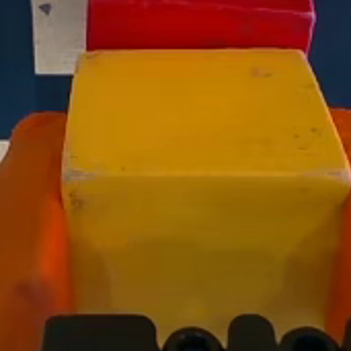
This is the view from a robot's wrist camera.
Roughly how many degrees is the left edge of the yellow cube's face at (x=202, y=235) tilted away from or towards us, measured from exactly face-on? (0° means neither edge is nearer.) towards us by 4°
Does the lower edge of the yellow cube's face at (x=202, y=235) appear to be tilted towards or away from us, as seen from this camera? away from us
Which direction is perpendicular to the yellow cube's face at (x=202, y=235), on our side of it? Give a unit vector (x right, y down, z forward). [0.02, 0.61, -0.79]
